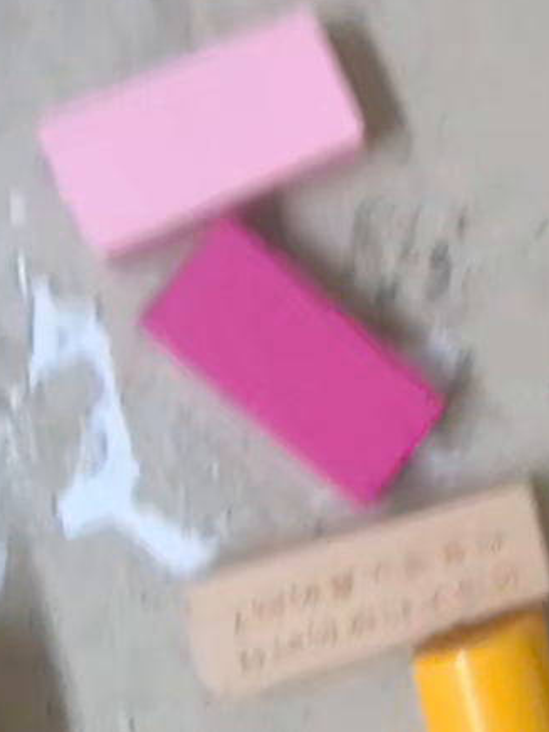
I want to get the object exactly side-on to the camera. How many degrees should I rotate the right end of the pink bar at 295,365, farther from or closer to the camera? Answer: turn it 5 deg farther from the camera
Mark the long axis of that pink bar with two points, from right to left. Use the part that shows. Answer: 405,463 and 180,262
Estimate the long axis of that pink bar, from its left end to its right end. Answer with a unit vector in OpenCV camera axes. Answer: x=0.75, y=0.66, z=-0.10
